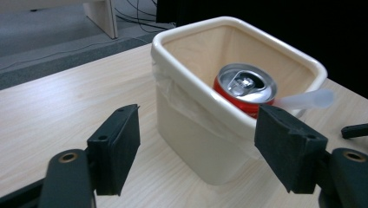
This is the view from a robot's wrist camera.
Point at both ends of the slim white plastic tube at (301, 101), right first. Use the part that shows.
(334, 97) and (273, 105)
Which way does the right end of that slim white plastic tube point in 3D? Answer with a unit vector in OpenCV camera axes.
x=0.02, y=-0.07, z=-1.00
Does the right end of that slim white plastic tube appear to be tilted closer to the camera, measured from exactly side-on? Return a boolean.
True
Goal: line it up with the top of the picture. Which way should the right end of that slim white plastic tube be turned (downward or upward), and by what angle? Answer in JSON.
{"turn": "down", "degrees": 7}
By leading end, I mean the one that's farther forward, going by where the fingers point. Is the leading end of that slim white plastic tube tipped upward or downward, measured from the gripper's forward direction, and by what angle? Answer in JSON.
{"direction": "down", "degrees": 21}
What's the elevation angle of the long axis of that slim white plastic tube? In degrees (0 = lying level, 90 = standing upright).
51°
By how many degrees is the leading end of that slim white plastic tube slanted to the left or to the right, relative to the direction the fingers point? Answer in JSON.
{"direction": "left", "degrees": 1}
